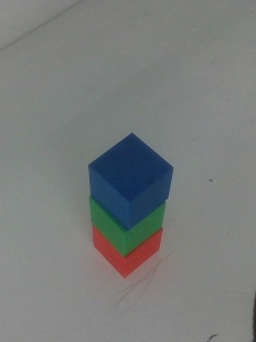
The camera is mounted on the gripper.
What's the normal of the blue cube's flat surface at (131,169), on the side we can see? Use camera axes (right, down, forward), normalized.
x=-0.01, y=-0.49, z=-0.87
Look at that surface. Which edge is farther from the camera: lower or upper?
the upper edge
